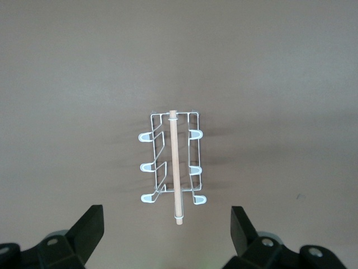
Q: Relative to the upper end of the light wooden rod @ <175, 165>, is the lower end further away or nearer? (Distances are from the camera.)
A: further away
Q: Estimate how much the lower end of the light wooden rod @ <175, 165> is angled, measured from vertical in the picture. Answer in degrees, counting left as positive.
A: -4
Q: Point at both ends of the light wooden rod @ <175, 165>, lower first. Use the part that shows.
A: <179, 224> and <172, 110>
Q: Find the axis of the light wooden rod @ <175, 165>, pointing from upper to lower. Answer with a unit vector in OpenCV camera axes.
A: [0.06, 0.98, 0.17]
